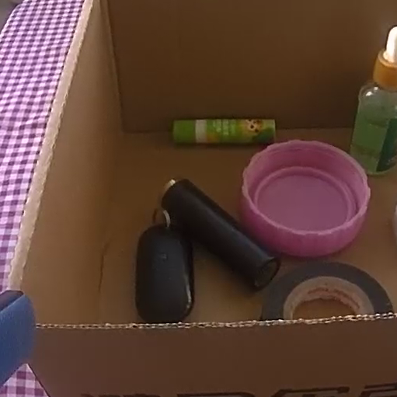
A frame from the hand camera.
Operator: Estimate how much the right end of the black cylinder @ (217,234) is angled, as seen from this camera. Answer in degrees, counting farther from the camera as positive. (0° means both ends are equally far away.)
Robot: -21
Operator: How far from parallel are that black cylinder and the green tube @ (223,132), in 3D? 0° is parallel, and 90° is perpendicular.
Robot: 44°
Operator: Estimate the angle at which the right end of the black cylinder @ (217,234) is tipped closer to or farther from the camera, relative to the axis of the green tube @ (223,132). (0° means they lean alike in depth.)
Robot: 19° closer to the camera
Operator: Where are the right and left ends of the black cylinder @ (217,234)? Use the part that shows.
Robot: (272,280) and (164,188)
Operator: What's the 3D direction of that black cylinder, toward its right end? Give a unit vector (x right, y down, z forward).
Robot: [0.70, 0.59, -0.41]
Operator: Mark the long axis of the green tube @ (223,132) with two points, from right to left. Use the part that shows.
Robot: (276,132) and (170,132)
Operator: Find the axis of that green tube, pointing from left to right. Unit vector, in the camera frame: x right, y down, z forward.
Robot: [1.00, 0.01, -0.06]
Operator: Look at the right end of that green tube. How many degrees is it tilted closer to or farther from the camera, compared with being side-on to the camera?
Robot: 1° closer to the camera
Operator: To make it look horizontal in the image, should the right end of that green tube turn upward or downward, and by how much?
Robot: 0°
